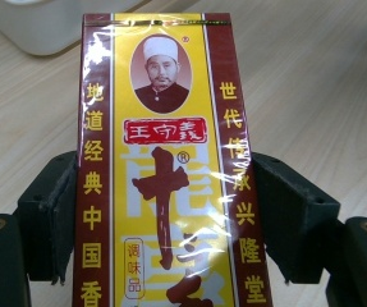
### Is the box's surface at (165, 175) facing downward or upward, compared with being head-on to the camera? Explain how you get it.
Normal (right, down, forward): [0.18, -0.31, -0.93]
Result: Up

